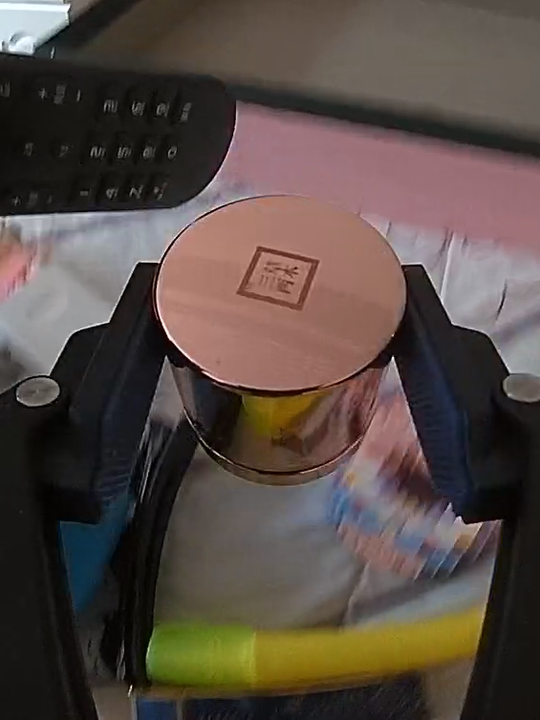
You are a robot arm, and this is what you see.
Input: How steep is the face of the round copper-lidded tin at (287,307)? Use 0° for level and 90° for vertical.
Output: 5°
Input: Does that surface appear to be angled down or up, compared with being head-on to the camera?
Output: up
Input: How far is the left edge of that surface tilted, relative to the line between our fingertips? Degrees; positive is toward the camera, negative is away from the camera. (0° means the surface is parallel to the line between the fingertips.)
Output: -3
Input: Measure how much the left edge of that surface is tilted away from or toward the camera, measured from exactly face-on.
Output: away from the camera by 2°
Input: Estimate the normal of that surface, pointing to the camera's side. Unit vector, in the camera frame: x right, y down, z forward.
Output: [-0.05, -0.43, -0.90]
